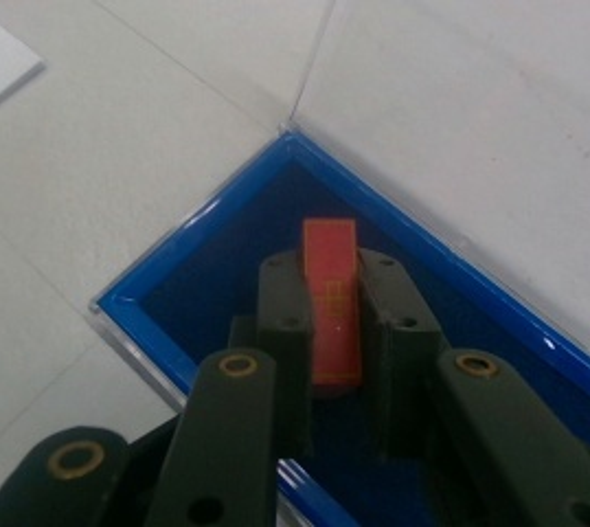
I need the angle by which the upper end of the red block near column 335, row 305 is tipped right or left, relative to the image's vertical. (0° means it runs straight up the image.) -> 4 deg left
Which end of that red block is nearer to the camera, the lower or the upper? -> the lower end
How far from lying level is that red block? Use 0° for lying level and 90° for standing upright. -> 4 deg
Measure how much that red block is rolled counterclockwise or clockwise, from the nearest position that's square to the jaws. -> 2 deg counterclockwise
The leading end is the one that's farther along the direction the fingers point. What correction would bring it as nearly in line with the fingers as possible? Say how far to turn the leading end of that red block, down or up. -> turn it 48 deg down
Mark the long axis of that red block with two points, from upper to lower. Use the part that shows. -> column 328, row 219 and column 341, row 393
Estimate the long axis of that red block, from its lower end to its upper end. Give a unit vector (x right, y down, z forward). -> [-0.04, -0.91, 0.41]
